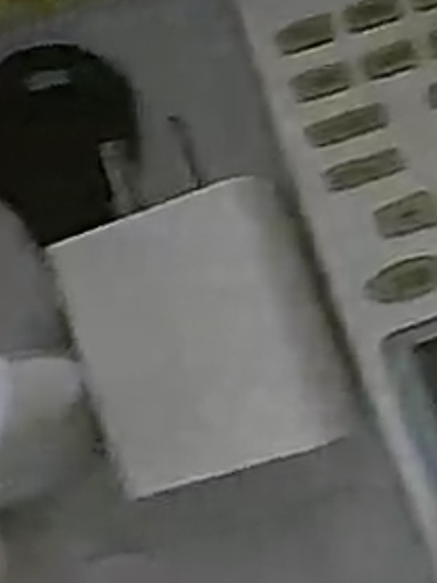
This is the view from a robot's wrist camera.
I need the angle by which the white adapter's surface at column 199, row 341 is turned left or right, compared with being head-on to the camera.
20° left
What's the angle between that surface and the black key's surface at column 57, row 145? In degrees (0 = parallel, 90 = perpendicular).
15°
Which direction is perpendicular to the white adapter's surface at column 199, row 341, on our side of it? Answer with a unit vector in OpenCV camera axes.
(-0.33, 0.07, -0.94)
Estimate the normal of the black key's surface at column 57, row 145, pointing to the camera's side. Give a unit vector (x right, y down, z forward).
(-0.08, 0.02, -1.00)
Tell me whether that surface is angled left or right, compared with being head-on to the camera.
Left
